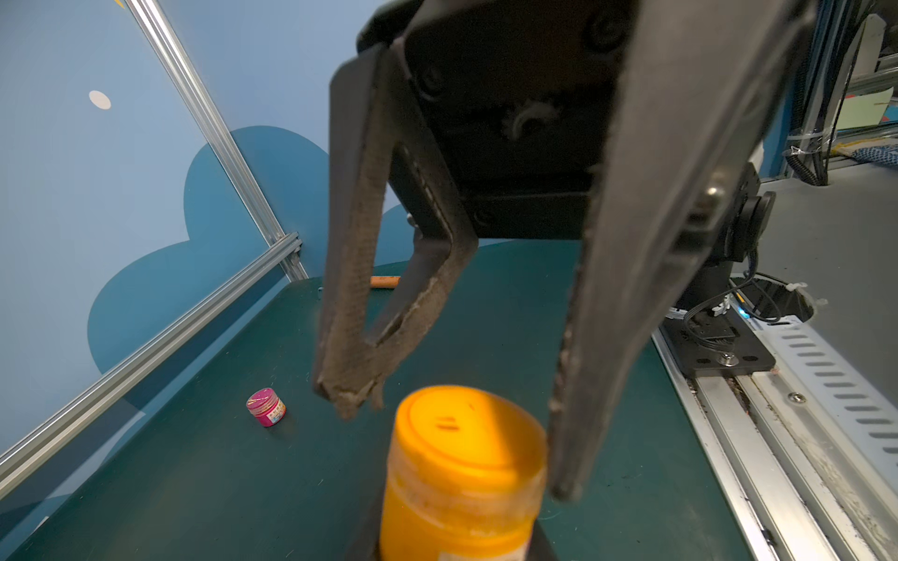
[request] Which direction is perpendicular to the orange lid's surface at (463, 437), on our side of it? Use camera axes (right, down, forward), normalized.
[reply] x=0.12, y=-0.93, z=-0.34
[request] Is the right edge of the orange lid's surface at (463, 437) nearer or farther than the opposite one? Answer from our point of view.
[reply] farther
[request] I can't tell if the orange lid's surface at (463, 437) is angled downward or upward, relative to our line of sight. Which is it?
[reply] up
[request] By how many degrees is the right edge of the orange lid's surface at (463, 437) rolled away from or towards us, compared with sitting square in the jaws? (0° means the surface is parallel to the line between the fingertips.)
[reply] away by 7°
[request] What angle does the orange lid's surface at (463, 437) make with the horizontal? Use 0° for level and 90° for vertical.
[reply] 23°
